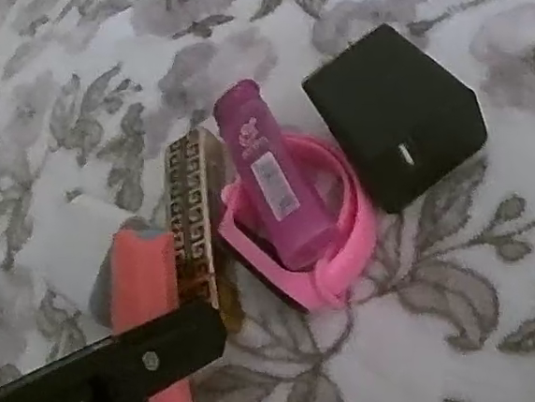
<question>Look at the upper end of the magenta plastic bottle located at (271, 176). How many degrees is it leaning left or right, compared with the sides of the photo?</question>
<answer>Left by 26 degrees.</answer>
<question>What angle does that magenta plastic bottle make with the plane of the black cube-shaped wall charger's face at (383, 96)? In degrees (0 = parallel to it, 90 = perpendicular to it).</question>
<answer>2 degrees.</answer>
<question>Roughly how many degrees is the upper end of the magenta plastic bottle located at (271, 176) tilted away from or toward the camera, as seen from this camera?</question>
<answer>Away from the camera by 44 degrees.</answer>
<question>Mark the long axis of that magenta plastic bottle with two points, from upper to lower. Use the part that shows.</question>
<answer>(229, 87) and (316, 263)</answer>
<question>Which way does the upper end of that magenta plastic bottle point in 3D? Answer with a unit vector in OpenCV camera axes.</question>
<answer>(-0.35, -0.67, 0.65)</answer>
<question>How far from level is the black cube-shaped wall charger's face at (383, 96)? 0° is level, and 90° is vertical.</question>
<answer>4 degrees.</answer>
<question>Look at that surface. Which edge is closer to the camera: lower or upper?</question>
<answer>The lower edge.</answer>
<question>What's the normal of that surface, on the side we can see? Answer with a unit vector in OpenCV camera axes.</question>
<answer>(-0.51, -0.49, -0.71)</answer>
